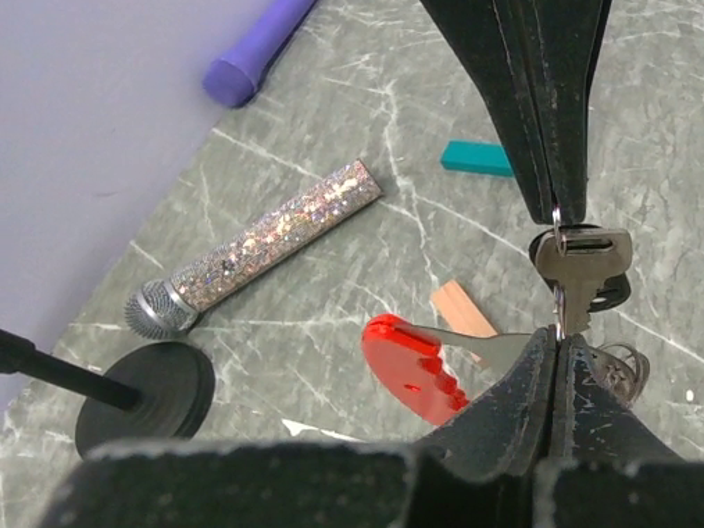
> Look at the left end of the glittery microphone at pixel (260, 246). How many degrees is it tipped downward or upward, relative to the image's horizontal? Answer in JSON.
{"direction": "down", "degrees": 34}
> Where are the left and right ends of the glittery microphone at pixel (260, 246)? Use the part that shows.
(133, 331) and (369, 174)
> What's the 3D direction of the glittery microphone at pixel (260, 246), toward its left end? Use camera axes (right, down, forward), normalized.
(-0.80, 0.59, 0.06)
